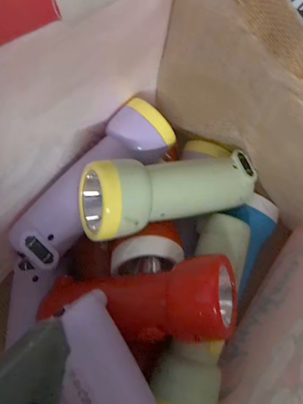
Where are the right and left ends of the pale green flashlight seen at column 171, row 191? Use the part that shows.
column 256, row 177 and column 79, row 208

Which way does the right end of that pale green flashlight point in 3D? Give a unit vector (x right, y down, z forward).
x=0.86, y=-0.12, z=0.49

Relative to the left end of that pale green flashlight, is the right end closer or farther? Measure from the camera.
farther

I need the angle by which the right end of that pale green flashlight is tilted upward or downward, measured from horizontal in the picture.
up by 10°

